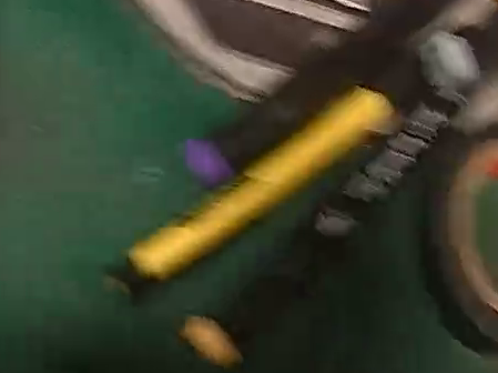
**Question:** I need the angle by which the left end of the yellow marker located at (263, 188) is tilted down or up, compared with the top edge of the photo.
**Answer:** Down by 36°.

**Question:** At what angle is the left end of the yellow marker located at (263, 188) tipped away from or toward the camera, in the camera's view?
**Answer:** Toward by 15°.

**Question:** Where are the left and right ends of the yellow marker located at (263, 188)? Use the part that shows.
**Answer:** (133, 276) and (386, 94)

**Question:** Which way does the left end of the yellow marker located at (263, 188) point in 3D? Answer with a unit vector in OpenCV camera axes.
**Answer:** (-0.81, 0.54, -0.24)

